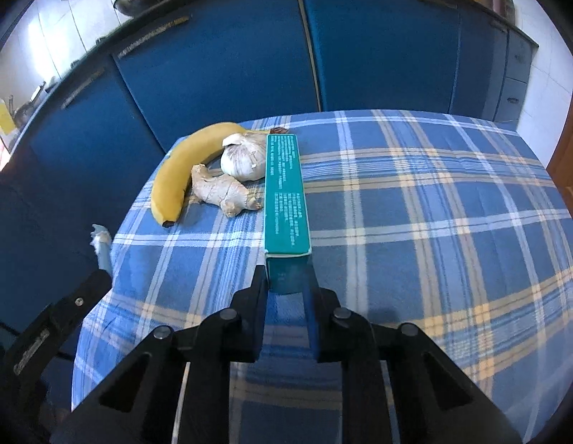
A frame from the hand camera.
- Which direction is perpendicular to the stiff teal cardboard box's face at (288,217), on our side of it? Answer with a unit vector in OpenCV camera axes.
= x=0.03, y=-0.60, z=-0.80
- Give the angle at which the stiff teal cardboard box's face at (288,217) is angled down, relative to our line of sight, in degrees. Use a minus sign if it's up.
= -38
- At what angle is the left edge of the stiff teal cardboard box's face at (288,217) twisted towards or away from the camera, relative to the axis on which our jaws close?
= towards by 1 deg
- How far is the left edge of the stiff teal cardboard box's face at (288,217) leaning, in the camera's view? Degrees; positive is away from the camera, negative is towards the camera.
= -2
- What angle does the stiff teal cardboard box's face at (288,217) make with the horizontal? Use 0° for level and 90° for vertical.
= 13 deg
